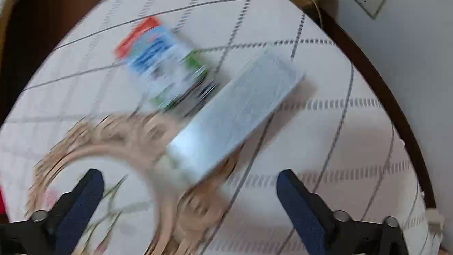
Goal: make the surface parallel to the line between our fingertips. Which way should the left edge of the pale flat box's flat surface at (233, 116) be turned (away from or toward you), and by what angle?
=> Turn it toward me by 18°
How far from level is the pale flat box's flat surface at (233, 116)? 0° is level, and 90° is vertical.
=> 1°
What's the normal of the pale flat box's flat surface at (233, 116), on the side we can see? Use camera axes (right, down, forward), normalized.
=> (-0.14, -0.12, -0.98)
